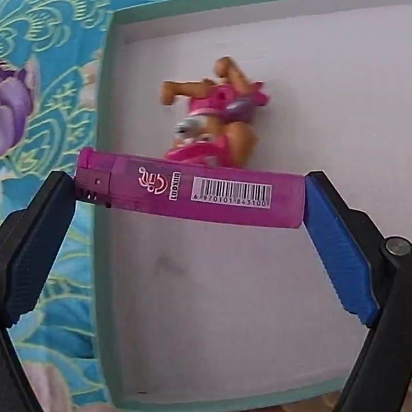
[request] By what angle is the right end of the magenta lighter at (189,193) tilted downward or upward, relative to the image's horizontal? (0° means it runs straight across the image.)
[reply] 8° down
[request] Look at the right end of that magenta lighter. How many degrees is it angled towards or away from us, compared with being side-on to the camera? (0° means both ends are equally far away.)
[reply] 4° towards
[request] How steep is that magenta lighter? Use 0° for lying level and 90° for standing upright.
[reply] 6°
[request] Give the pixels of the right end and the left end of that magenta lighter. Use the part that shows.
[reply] (304,204) and (74,173)
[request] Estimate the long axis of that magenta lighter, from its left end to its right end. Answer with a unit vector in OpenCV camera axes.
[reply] x=0.99, y=0.13, z=-0.01
